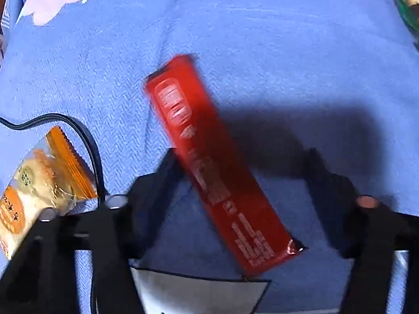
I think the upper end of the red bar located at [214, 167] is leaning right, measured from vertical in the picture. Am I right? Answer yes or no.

No

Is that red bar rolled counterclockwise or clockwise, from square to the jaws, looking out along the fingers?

Counterclockwise

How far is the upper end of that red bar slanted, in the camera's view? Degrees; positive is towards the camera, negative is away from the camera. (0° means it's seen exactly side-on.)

-7

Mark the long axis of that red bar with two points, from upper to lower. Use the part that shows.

[164, 60] and [272, 269]

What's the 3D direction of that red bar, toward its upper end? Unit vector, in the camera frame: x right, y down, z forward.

(-0.44, -0.89, 0.14)

